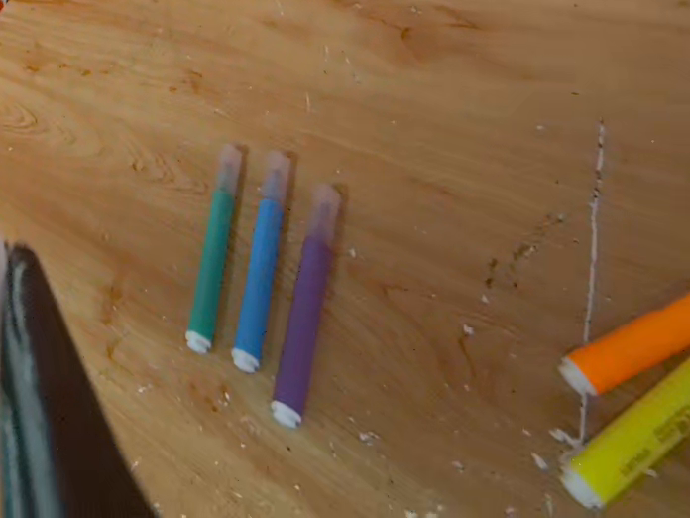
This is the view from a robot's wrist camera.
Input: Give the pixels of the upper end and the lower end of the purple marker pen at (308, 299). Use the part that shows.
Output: (331, 185) and (283, 425)
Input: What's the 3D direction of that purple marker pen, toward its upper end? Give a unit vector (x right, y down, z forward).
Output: [0.25, -0.87, 0.42]
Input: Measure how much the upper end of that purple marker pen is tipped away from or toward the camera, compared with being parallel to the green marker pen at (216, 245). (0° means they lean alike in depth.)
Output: 2° toward
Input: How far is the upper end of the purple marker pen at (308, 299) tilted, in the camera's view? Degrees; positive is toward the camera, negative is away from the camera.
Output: -22
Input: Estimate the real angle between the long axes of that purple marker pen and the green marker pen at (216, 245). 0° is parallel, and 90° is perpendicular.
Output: 6°
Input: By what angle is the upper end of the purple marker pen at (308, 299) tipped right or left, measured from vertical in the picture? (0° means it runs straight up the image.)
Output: 11° right
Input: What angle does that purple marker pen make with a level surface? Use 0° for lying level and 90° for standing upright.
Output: 1°
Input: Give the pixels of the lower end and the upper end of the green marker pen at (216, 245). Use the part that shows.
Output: (197, 352) and (233, 147)
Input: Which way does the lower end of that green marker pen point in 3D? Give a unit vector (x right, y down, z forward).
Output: [-0.15, 0.88, -0.45]
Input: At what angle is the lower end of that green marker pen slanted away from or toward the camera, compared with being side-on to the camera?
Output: 25° toward
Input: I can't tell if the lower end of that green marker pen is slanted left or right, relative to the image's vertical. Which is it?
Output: Left
